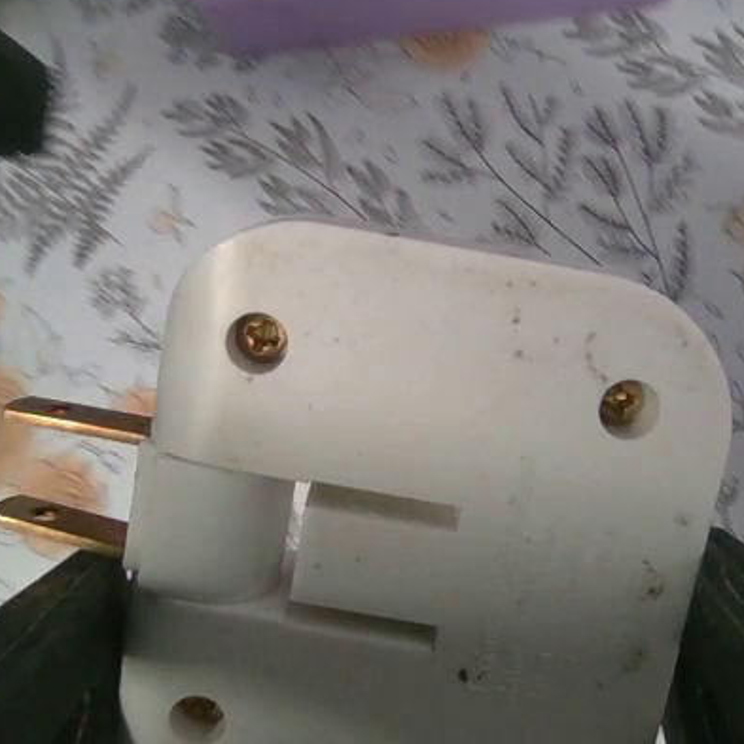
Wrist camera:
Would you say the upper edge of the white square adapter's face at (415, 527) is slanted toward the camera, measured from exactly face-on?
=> yes
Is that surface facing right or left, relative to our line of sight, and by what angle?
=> 0°
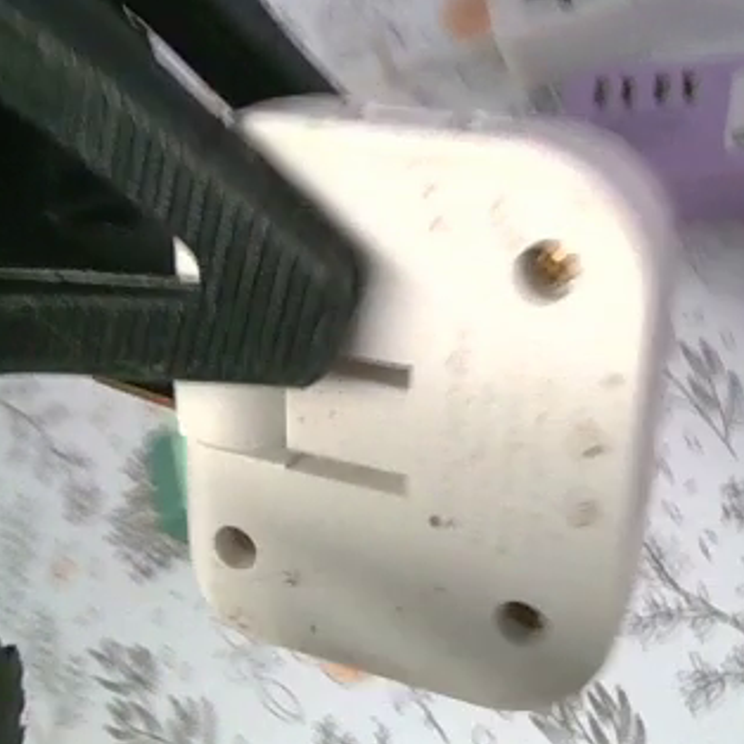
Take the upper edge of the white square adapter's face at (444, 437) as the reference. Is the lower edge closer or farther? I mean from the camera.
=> farther
